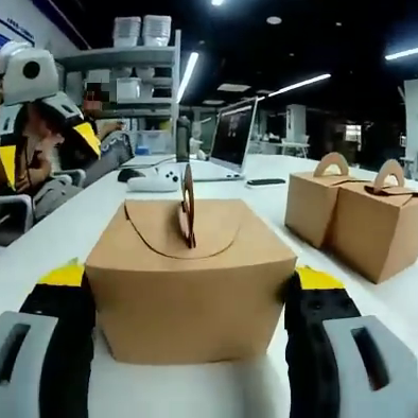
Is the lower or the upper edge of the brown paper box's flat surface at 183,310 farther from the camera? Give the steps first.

Normal (right, down, forward): [0.16, 0.31, -0.94]
Result: lower

